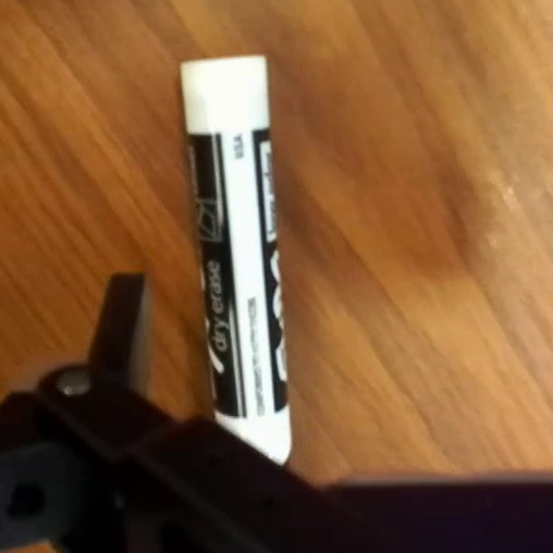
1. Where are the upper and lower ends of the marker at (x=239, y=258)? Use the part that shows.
(x=222, y=58) and (x=257, y=465)
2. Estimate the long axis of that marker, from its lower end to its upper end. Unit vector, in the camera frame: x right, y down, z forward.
[-0.08, -0.97, -0.25]
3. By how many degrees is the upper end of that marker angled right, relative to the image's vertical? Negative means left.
-5
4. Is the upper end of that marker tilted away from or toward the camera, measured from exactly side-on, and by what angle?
14° toward.
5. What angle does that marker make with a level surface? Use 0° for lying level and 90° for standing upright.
0°.
